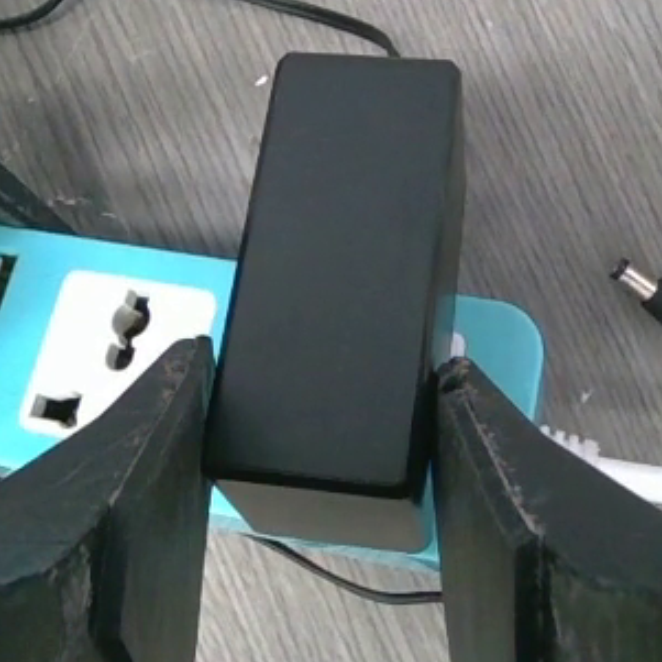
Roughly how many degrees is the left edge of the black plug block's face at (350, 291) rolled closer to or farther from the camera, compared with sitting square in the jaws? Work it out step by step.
Normal (right, down, forward): x=-0.12, y=-0.27, z=-0.96
Line between the fingertips: x=1.00, y=0.00, z=-0.01
Result: farther by 6 degrees

